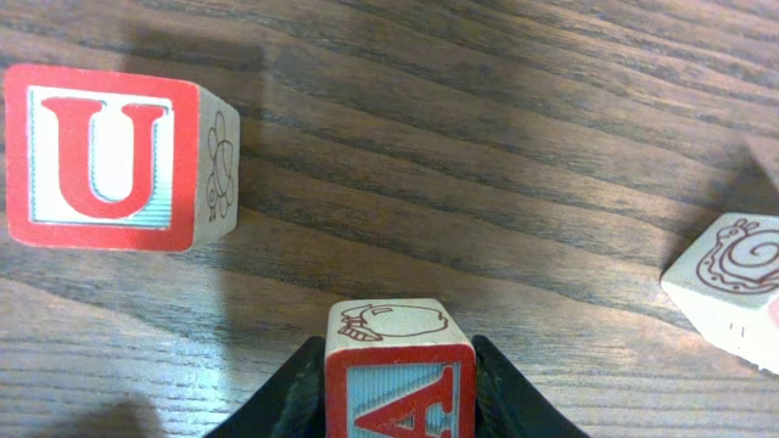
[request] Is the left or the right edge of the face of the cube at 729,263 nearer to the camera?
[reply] right
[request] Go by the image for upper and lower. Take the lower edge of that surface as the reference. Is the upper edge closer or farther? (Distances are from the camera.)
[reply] farther
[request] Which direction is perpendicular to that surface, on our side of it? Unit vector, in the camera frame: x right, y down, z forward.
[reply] [-0.71, -0.69, -0.15]
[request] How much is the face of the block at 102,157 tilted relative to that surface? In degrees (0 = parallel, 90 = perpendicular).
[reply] 89 degrees
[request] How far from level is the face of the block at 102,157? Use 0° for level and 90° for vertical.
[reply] 0 degrees
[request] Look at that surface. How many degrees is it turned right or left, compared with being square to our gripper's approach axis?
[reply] 8 degrees right
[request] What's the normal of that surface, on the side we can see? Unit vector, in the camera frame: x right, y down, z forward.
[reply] [0.12, 0.10, -0.99]
